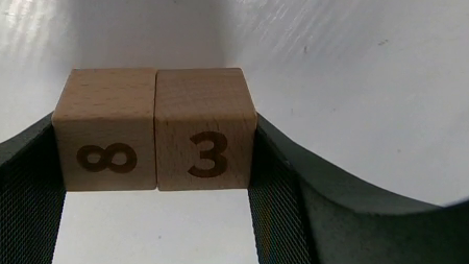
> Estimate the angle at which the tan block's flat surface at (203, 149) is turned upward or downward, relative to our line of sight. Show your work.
Normal (right, down, forward): [0.18, 0.57, -0.80]
Result: downward by 37 degrees
